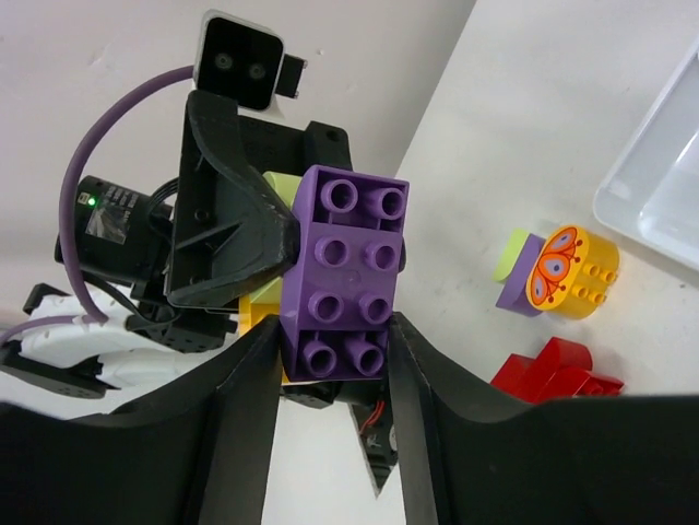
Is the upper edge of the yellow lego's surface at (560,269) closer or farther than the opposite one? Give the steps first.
Normal (right, down, forward): [-0.89, -0.26, -0.37]
Result: Farther
